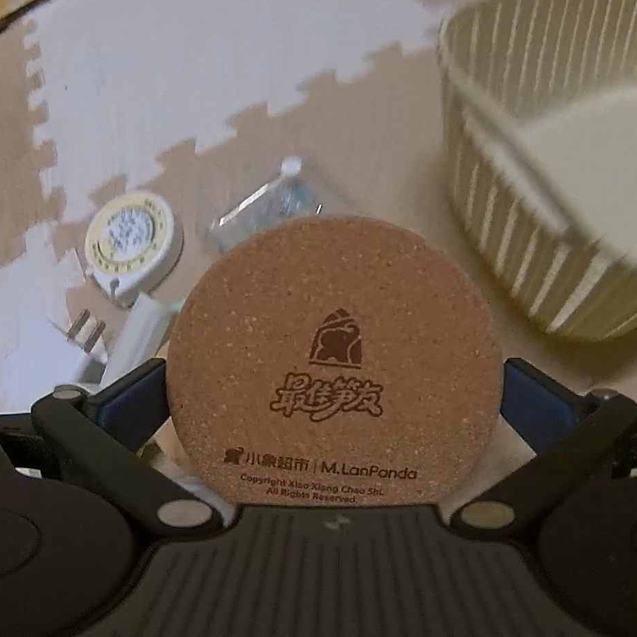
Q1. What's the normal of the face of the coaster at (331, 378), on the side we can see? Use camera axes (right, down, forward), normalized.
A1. (-0.06, 0.04, -1.00)

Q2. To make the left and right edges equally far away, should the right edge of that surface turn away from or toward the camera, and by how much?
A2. Turn it away from the camera by 2 degrees.

